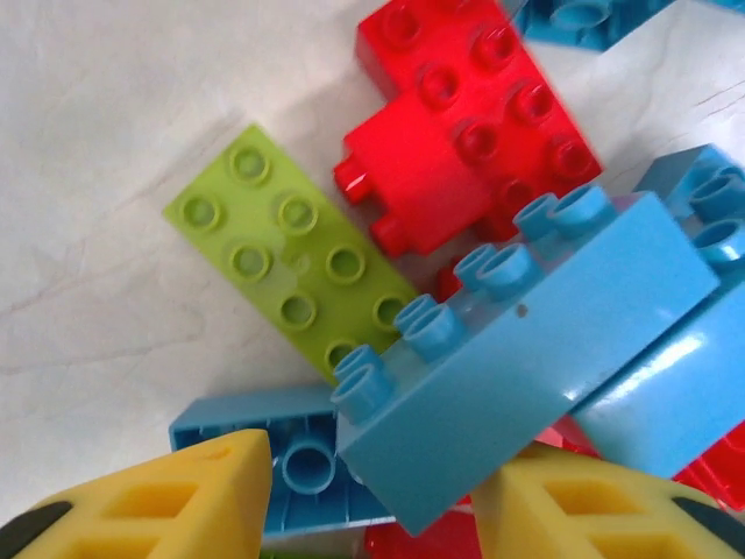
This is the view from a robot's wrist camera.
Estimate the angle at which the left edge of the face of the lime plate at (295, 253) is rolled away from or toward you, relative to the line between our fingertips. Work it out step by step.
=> Normal (right, down, forward): [0.04, 0.08, -1.00]
Line between the fingertips: [1.00, -0.01, 0.01]
Result: 2 degrees toward me
